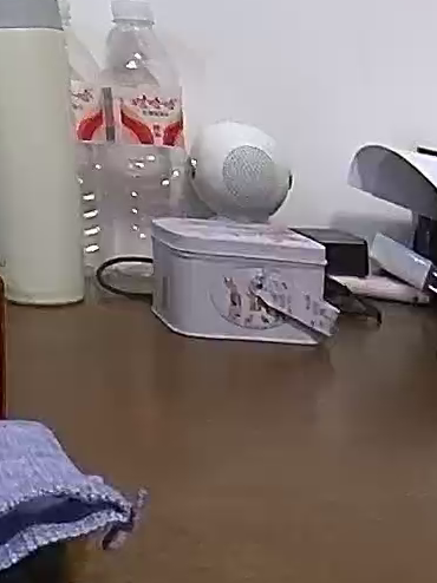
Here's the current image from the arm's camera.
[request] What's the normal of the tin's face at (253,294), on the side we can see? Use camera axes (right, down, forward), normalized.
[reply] (0.28, 0.16, -0.95)
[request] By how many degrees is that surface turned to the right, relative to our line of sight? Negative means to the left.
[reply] 19
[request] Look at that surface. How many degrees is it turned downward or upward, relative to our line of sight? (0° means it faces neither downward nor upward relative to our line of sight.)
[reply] 10° down
